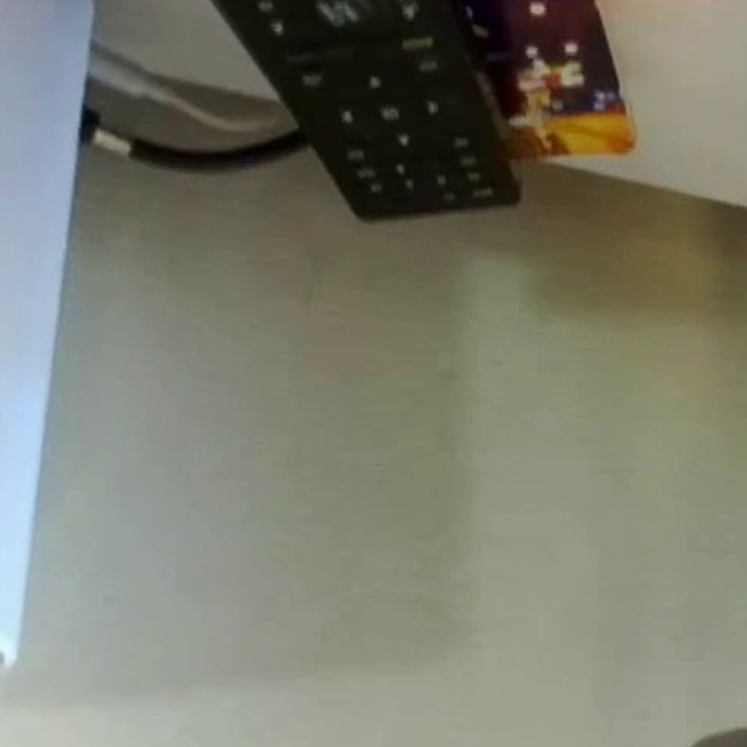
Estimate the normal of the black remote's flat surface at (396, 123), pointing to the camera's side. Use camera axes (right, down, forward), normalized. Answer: (-0.03, 0.89, -0.46)
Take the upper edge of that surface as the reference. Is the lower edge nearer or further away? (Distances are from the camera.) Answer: further away
